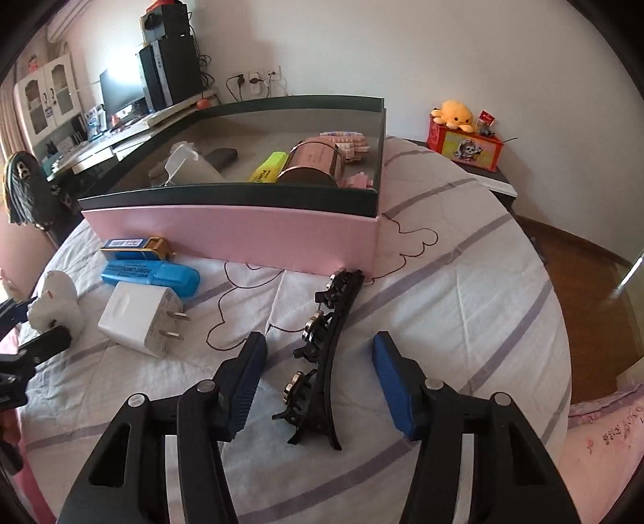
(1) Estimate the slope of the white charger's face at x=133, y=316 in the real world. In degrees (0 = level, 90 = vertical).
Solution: 3°
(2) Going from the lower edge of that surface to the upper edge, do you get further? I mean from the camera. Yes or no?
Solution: yes
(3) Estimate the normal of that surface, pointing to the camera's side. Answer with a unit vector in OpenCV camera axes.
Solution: [-0.04, -0.63, -0.78]
